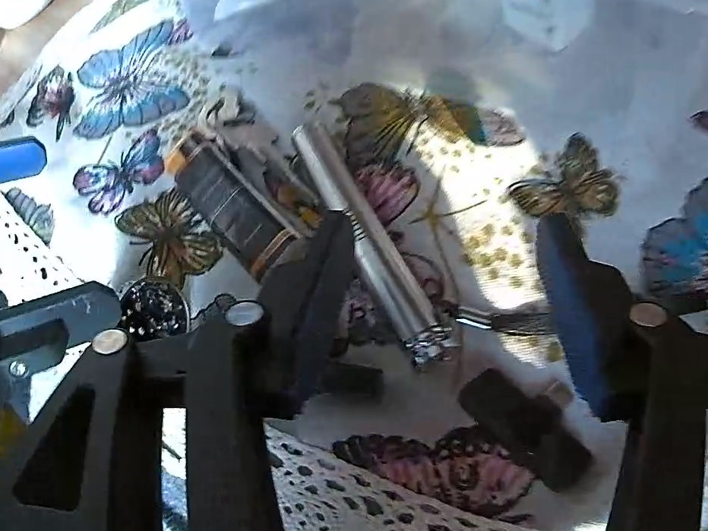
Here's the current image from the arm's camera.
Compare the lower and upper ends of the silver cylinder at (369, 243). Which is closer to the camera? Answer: the lower end
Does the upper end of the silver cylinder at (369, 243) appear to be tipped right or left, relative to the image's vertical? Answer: left
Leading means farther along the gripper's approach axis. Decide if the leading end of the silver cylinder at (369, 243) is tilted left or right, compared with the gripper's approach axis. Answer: left
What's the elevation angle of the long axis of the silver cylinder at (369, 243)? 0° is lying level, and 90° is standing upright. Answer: 0°
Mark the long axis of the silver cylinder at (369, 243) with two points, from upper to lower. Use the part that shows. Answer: (306, 123) and (439, 359)
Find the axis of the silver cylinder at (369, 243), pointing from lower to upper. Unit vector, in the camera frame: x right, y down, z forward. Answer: x=-0.41, y=-0.80, z=0.44
